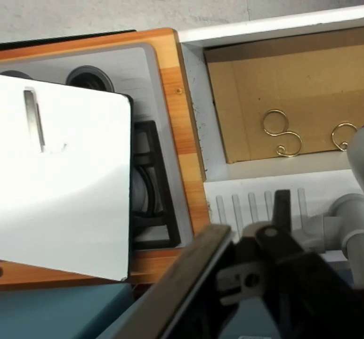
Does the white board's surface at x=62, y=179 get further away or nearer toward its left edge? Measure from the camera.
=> further away
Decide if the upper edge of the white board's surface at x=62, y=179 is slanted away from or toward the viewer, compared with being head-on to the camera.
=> toward the viewer
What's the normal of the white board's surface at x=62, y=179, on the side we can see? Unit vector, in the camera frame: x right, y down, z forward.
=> (-0.37, 0.22, -0.90)
